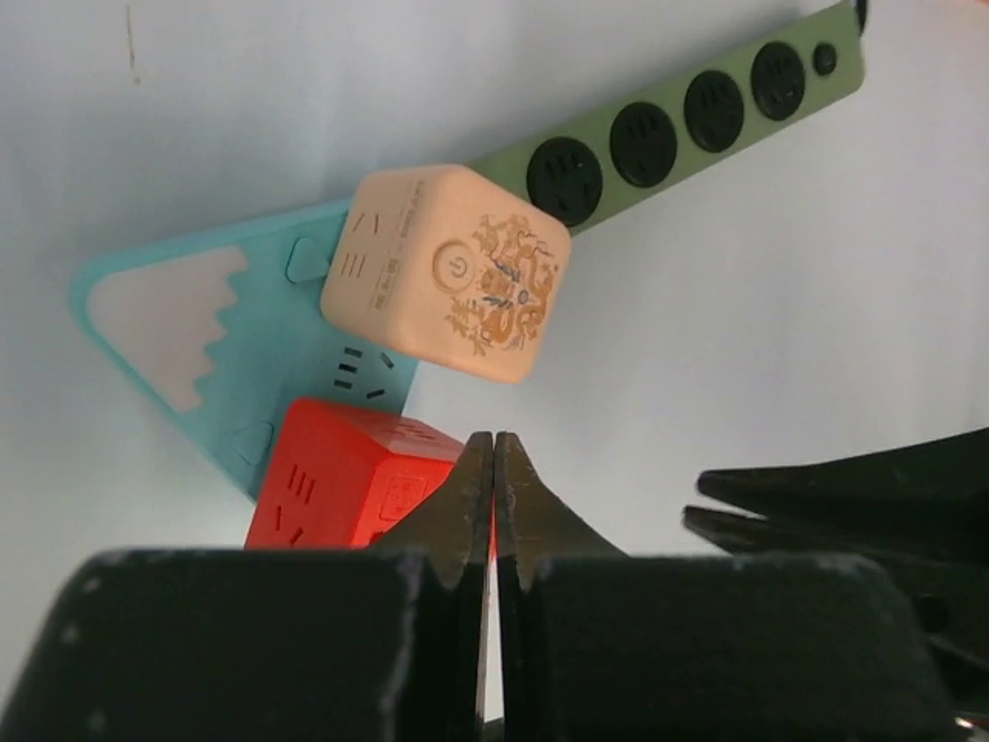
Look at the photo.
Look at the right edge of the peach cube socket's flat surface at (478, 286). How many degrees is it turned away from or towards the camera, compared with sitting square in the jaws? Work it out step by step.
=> Normal (right, down, forward): x=0.60, y=0.21, z=-0.77
Line between the fingertips: x=1.00, y=-0.01, z=-0.01
Result: Away from the camera by 37°
